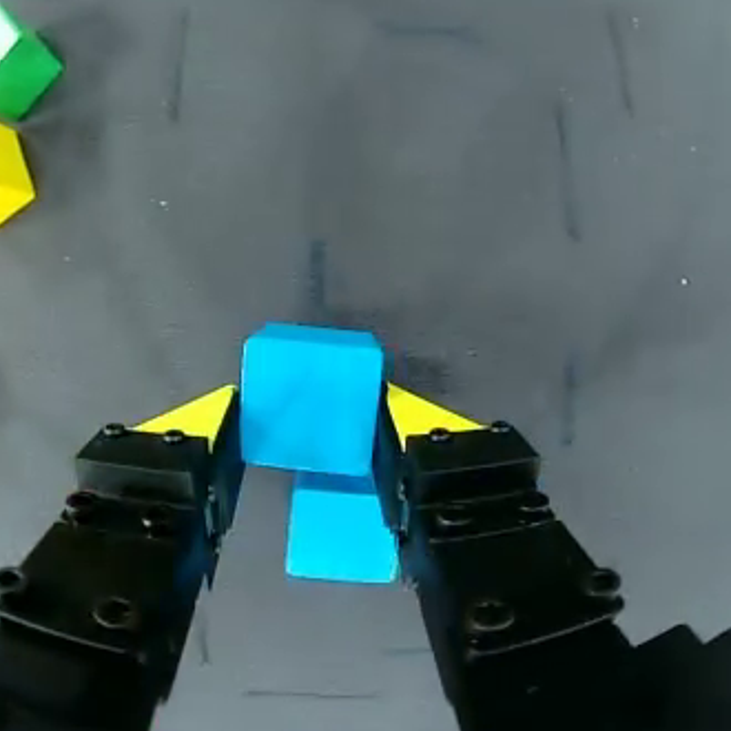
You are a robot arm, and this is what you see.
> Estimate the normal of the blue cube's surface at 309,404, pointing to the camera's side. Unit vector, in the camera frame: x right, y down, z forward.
[0.03, 0.24, -0.97]
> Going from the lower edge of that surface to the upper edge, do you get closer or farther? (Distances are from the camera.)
Closer.
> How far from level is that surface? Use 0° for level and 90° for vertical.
3 degrees.
